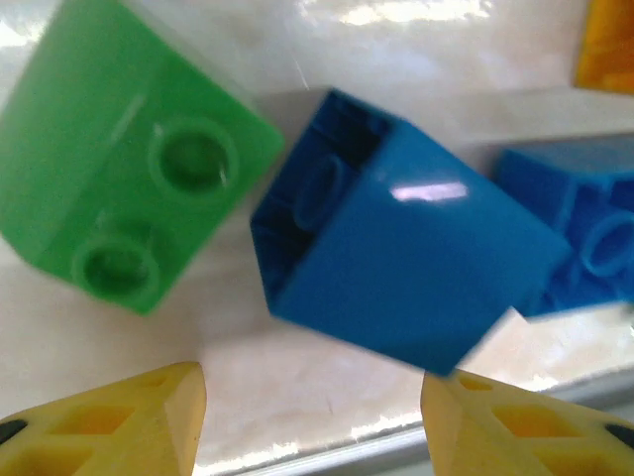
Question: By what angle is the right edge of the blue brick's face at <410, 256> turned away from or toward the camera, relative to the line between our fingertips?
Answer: away by 12°

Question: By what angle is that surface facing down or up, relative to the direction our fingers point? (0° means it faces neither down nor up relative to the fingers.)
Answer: down by 2°

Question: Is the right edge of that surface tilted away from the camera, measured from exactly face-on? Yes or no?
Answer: yes

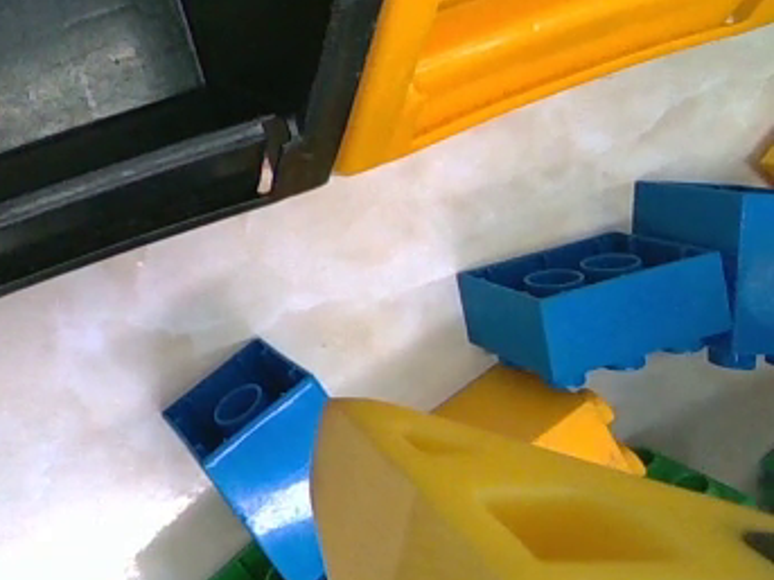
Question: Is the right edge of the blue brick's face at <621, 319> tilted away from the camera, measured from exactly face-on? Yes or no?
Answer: yes

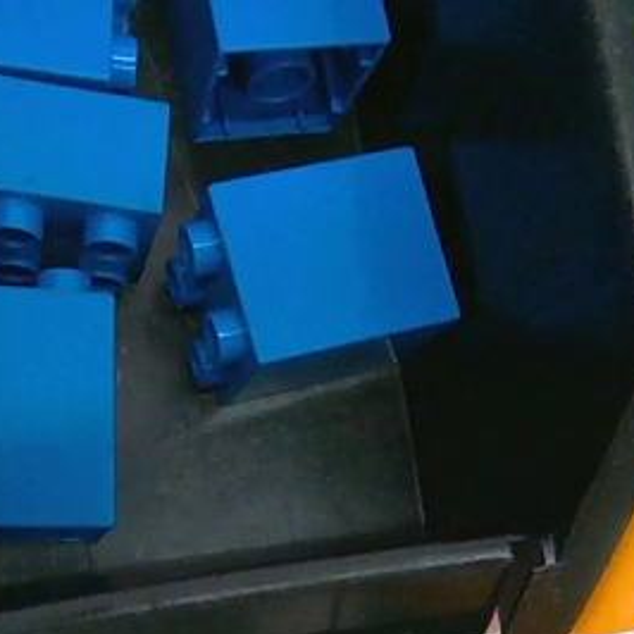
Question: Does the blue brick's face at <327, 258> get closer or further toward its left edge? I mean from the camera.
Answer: closer

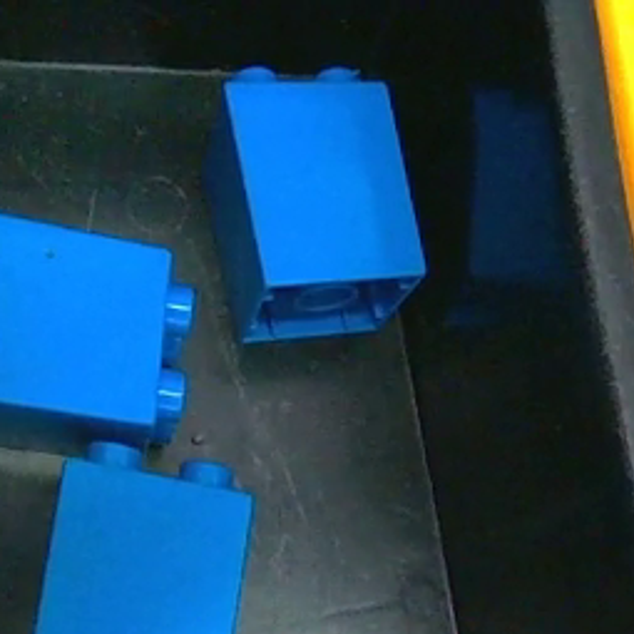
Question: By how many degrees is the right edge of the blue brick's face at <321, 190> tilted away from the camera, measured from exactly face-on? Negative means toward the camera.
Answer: 15

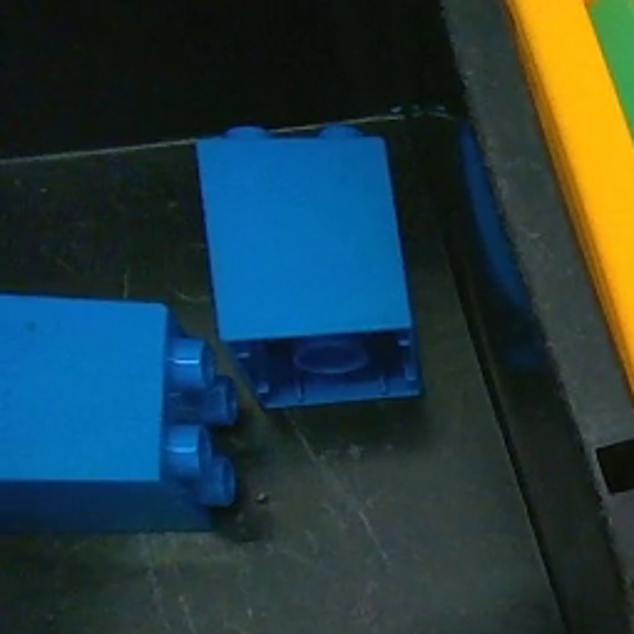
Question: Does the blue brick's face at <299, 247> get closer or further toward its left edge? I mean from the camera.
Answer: further

